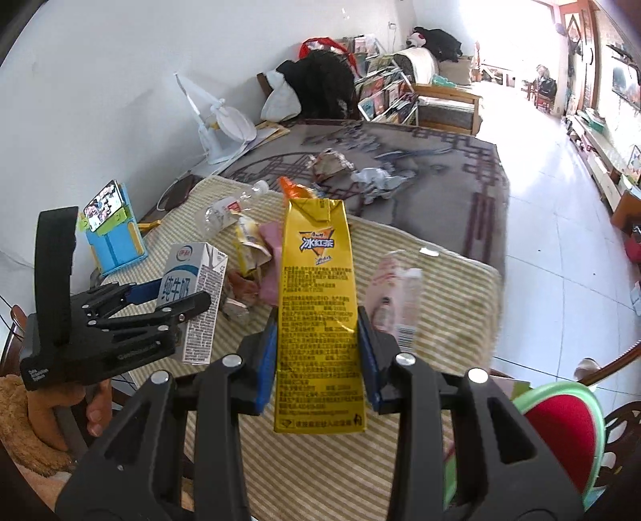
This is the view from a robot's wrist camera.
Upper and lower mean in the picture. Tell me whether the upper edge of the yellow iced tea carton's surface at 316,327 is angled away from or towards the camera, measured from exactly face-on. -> away from the camera
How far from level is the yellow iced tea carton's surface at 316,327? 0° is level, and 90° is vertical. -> 15 deg
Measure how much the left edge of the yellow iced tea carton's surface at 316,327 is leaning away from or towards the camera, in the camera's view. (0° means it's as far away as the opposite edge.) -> 0 deg
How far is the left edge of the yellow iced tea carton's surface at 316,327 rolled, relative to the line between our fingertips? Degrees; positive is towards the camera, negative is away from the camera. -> 0
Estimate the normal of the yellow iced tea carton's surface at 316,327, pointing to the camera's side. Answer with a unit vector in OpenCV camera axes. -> x=0.02, y=-0.51, z=-0.86
